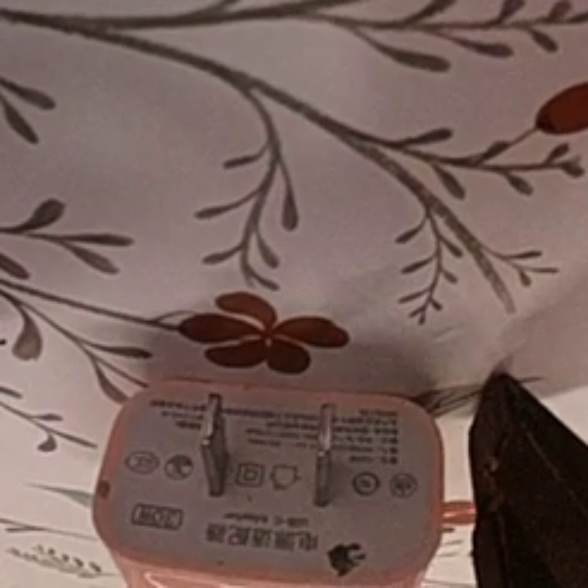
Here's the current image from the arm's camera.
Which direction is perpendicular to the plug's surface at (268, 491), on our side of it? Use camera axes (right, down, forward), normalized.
[0.00, -0.59, -0.80]

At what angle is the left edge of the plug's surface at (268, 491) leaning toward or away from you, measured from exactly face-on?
Away from me by 1°

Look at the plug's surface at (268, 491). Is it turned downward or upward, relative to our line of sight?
Upward

